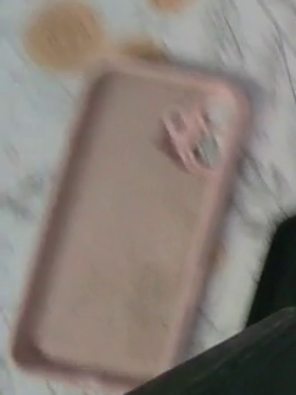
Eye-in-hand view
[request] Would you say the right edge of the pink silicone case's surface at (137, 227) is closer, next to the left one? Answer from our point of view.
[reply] Yes
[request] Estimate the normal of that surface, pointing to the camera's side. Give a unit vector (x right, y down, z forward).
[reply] (-0.58, 0.00, -0.81)
